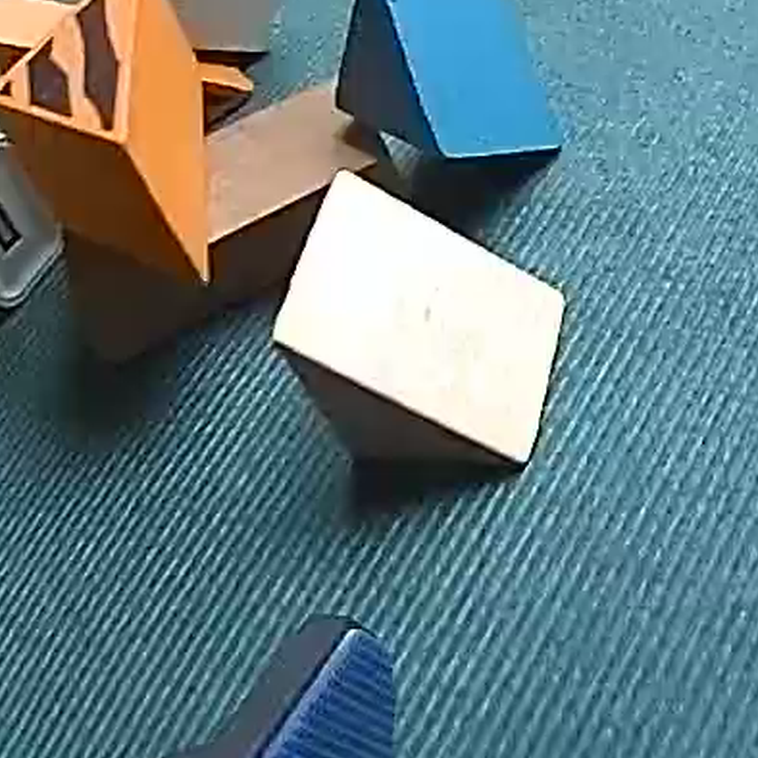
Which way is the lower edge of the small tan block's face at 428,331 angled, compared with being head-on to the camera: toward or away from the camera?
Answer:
Toward the camera
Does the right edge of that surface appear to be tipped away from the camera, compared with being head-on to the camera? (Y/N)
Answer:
Y
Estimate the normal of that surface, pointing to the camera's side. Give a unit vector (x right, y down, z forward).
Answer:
[0.39, -0.38, -0.84]
